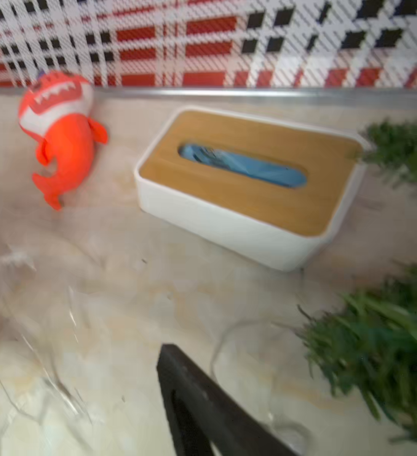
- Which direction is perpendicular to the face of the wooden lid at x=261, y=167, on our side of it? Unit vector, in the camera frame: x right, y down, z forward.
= [0.13, -0.51, -0.85]
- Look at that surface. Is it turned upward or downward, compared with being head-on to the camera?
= up
